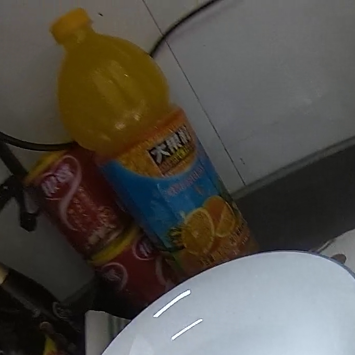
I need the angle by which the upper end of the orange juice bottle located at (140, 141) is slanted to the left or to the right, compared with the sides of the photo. to the left by 33 degrees
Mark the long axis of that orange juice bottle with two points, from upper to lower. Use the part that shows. (62, 15) and (226, 270)
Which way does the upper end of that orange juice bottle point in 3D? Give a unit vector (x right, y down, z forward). (-0.54, -0.82, -0.18)
